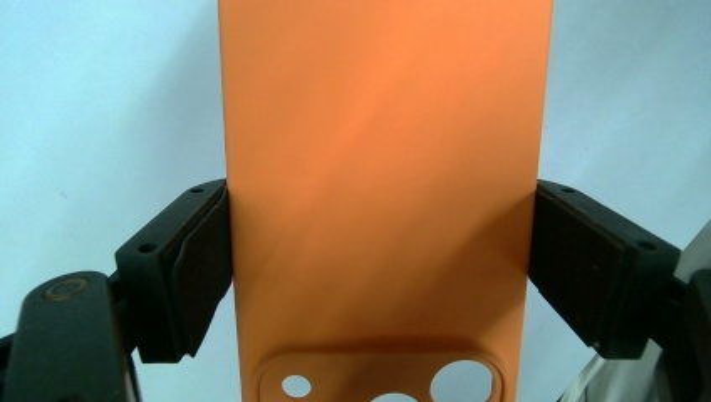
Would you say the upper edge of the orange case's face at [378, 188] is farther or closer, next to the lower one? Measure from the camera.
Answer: closer
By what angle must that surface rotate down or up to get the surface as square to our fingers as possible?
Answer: turn it 7 deg down
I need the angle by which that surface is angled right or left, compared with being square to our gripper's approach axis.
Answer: 1 deg right
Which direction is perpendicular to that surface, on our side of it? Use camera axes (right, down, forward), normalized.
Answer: x=0.01, y=0.18, z=-0.98
